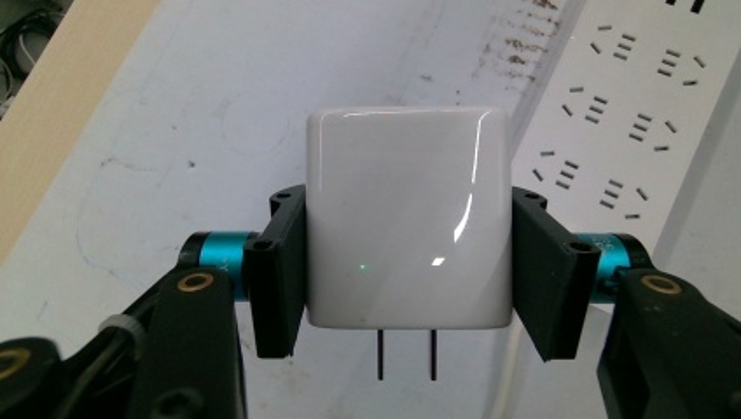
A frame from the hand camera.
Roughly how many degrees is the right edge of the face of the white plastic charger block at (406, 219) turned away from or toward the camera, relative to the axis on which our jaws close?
Toward by 3 degrees
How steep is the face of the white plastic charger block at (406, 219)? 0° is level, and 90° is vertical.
10 degrees
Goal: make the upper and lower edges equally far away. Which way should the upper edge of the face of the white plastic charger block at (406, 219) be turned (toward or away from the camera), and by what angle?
Turn it away from the camera by 2 degrees
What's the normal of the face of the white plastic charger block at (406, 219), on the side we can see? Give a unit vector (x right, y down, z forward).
[-0.06, 0.01, -1.00]
